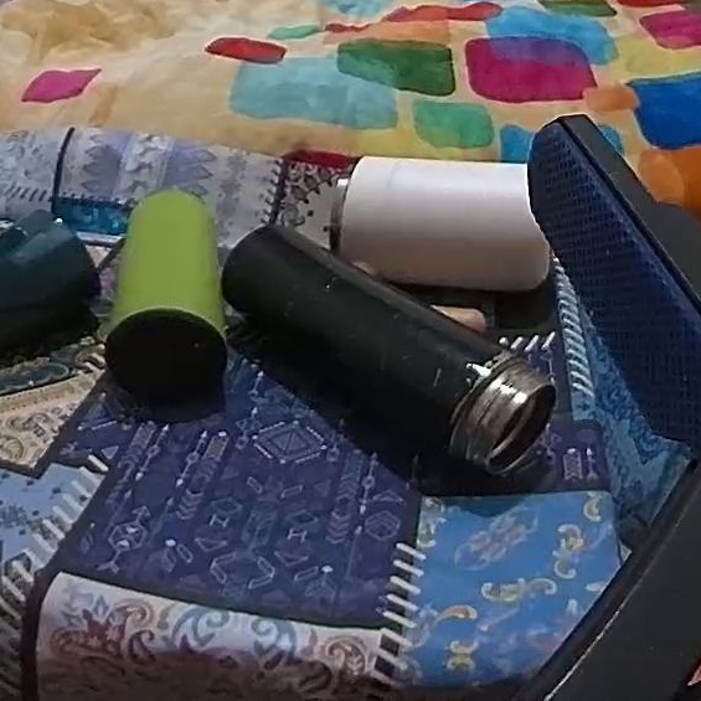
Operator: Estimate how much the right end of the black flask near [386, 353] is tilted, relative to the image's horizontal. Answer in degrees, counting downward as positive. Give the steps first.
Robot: Ends: right [540, 453]; left [236, 243]
Result: 35
